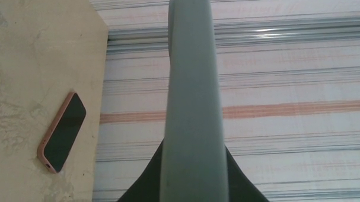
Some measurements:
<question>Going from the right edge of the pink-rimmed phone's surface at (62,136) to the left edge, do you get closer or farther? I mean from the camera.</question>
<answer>Closer.</answer>
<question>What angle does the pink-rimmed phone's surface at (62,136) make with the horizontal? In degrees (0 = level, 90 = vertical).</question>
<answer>2 degrees.</answer>
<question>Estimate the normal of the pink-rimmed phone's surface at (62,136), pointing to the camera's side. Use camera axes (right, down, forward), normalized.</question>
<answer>x=0.99, y=-0.06, z=-0.11</answer>
